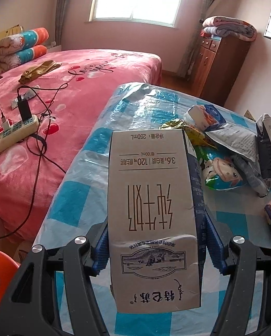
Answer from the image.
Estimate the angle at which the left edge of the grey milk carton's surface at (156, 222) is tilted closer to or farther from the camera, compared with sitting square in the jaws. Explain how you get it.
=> Normal (right, down, forward): (-0.10, -0.40, -0.91)
Line between the fingertips: (0.99, 0.01, -0.14)
Result: 1° closer to the camera
